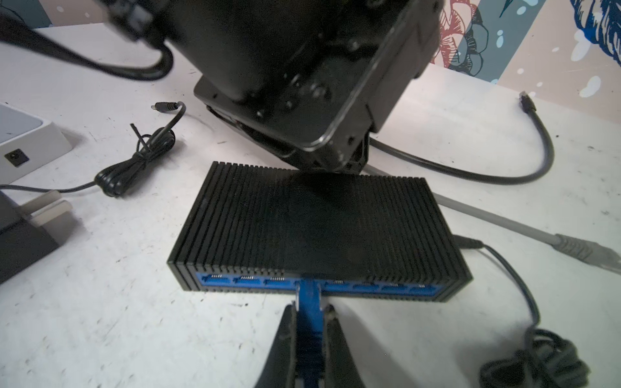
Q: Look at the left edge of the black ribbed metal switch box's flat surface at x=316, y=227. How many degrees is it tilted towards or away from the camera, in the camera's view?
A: Towards by 6 deg
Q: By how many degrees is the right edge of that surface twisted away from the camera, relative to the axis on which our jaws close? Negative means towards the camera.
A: 3
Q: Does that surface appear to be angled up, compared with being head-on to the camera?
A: Yes
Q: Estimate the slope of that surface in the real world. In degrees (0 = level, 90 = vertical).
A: 2 deg
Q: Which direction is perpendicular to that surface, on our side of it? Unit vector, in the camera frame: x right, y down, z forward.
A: [0.07, -0.67, -0.74]
